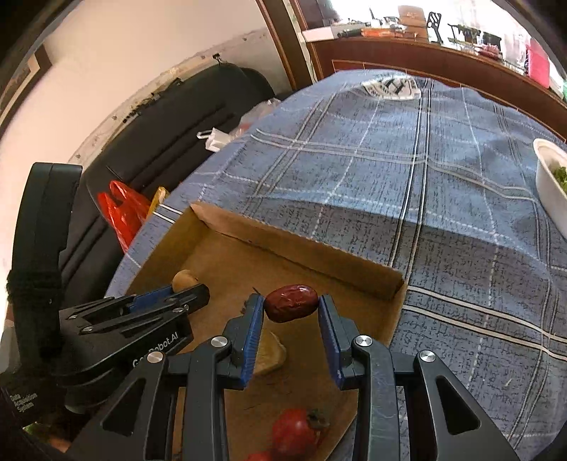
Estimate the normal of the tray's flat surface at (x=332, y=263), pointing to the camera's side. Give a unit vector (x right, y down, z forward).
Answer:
(-0.56, 0.67, -0.48)
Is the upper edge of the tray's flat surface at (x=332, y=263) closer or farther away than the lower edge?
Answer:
Closer
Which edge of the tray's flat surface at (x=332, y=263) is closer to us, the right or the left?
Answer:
The right edge
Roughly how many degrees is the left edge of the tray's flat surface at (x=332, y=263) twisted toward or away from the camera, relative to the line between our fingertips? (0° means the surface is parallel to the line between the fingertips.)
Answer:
33 degrees away from the camera
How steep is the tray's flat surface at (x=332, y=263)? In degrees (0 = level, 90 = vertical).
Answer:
81 degrees
